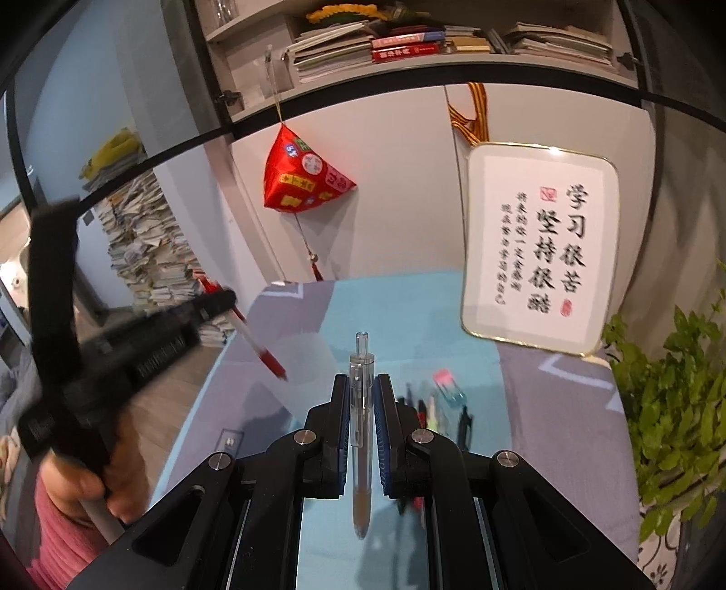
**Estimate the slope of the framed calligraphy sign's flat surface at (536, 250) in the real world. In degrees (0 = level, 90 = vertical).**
65 degrees.

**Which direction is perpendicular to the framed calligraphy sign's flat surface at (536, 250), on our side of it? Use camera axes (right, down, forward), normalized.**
(-0.52, 0.25, -0.82)

